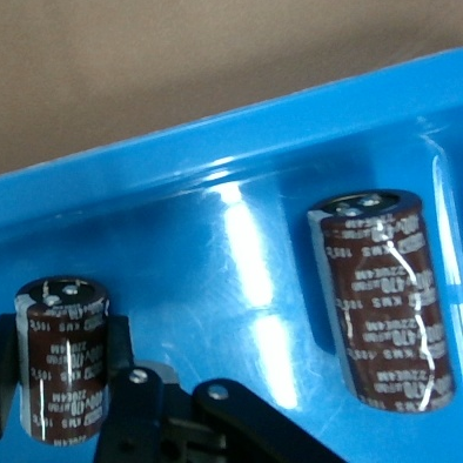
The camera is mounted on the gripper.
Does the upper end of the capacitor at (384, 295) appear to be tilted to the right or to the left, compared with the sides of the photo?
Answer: To the left.
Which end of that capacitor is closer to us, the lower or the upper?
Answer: The upper end.
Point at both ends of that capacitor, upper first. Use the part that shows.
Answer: (362, 192) and (410, 411)
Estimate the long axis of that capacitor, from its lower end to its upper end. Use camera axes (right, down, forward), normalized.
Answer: [-0.22, -0.92, -0.32]
